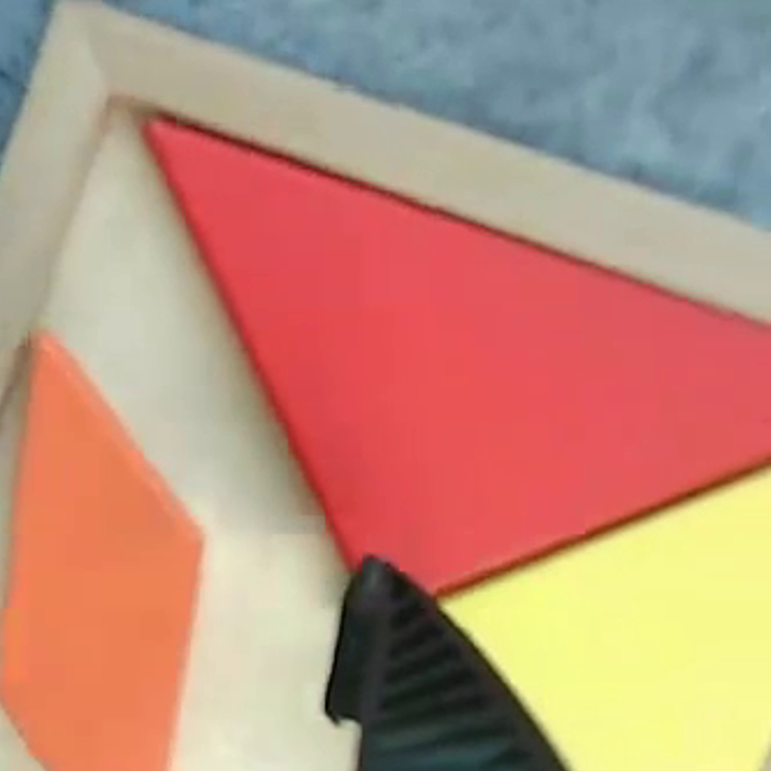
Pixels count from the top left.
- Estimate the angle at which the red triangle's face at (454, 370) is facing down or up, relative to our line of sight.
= down by 2°
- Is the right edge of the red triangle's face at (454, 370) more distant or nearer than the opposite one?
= more distant
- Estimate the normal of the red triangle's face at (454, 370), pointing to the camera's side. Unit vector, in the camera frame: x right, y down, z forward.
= [0.15, 0.05, -0.99]
